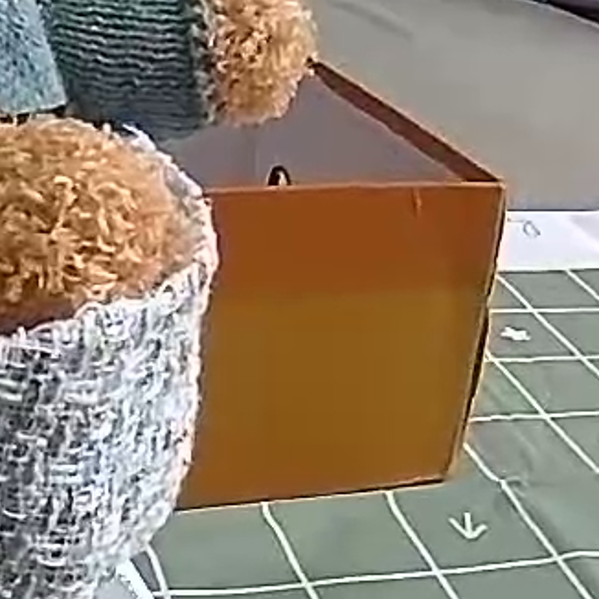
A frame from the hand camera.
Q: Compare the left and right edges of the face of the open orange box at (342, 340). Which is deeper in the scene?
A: the right edge
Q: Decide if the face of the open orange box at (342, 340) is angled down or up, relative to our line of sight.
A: down
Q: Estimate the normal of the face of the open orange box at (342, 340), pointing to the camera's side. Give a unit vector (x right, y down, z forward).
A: x=0.40, y=0.41, z=-0.82
